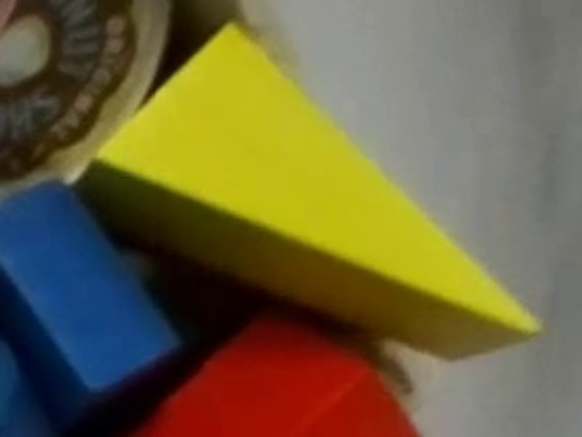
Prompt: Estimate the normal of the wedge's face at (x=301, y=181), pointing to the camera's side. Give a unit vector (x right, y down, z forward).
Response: x=0.26, y=-0.17, z=-0.95

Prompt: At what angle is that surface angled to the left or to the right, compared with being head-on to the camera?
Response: To the right by 16 deg.

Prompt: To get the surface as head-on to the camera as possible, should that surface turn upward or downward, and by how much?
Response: Turn it downward by 11 deg.

